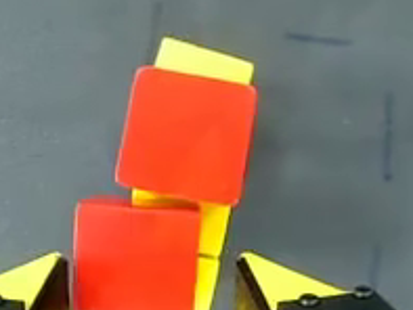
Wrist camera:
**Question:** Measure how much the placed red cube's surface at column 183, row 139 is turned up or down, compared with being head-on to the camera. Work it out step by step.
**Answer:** Normal (right, down, forward): (0.04, -0.02, -1.00)
Result: 3 degrees up

